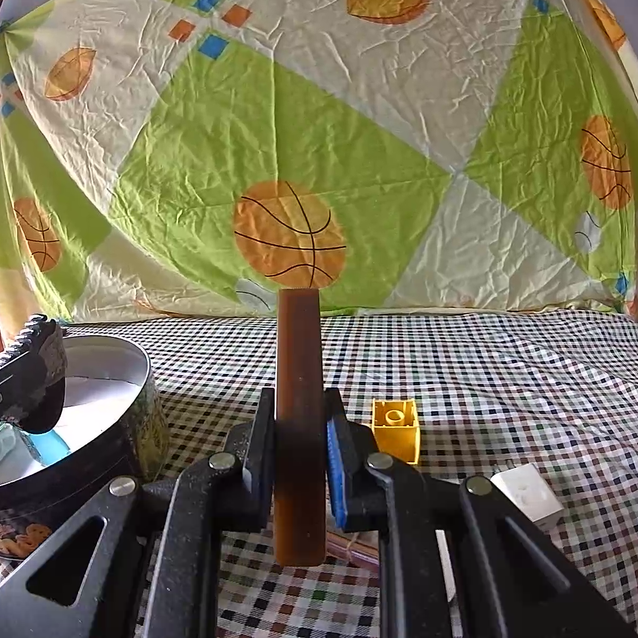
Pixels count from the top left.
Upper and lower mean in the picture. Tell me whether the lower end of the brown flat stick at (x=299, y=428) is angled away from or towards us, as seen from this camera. towards us
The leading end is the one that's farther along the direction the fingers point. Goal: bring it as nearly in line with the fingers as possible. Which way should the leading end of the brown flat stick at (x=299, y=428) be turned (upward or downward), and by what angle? turn it 46 deg downward
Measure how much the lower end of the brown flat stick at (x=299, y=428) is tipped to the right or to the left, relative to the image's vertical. 0 deg
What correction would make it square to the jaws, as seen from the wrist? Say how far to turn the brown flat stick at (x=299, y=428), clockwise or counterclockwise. turn it 1 deg counterclockwise
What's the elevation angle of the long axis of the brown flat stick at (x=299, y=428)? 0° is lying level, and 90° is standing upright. 40 deg
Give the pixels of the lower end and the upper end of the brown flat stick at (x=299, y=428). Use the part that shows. (x=298, y=566) and (x=300, y=288)
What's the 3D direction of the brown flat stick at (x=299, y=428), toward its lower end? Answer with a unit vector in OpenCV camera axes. [0.02, 0.88, -0.47]
